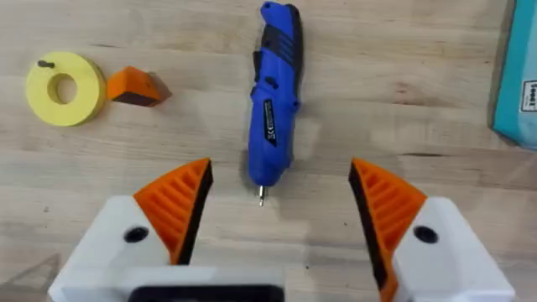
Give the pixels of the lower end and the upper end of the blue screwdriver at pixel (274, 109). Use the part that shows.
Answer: (260, 205) and (288, 4)
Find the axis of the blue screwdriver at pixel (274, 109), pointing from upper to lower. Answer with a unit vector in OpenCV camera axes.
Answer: x=-0.14, y=0.99, z=0.03
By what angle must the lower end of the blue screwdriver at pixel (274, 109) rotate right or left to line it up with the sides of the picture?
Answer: Turn it 8 degrees right
